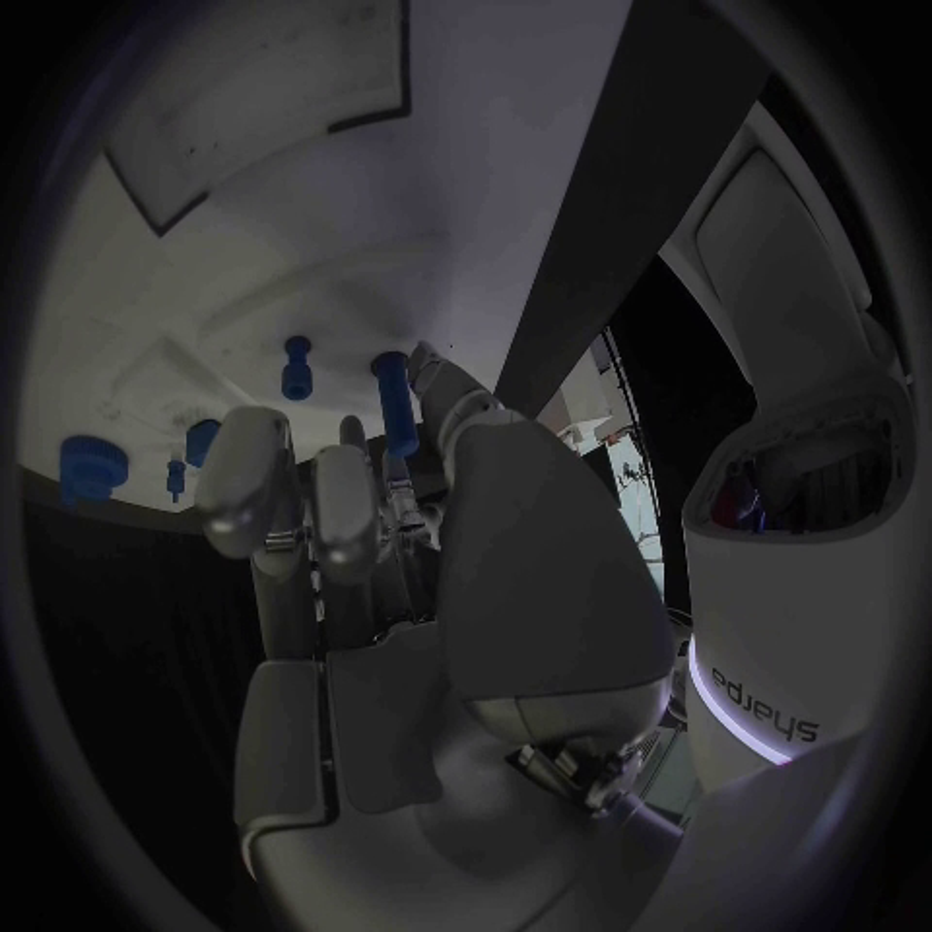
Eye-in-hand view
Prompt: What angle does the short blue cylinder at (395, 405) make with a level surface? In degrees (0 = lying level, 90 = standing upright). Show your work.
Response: Ends: upper (387, 353); lower (404, 457)
Axis, lower to upper (right, down, forward): x=-0.28, y=-0.92, z=0.26
Up: x=0.33, y=0.93, z=-0.17
Result: 84 deg.

